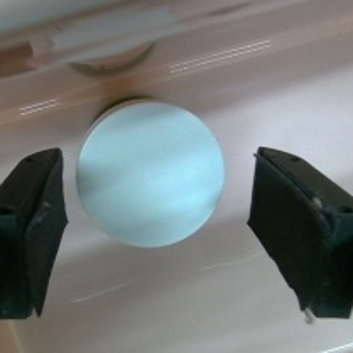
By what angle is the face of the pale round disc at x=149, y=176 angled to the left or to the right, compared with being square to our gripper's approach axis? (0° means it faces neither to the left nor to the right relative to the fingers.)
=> 0 deg
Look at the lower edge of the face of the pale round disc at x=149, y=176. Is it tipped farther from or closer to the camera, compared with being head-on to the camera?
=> Farther
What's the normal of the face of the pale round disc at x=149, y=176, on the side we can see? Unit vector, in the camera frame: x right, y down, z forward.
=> x=0.13, y=0.18, z=-0.97
